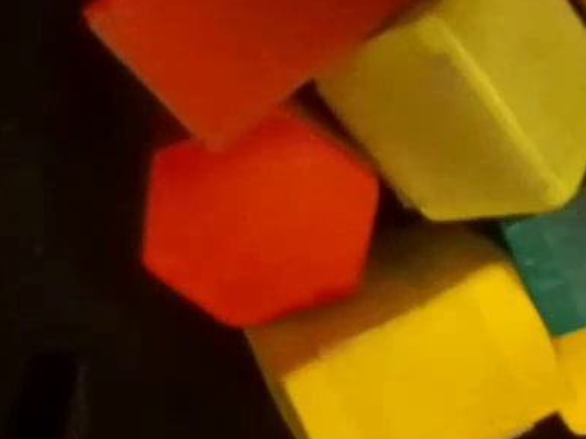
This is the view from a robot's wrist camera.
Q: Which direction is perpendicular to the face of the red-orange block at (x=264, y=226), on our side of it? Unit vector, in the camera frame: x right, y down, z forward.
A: (0.09, 0.47, -0.88)
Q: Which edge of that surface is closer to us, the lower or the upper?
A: upper
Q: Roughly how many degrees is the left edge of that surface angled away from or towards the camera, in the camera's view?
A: towards by 4 deg
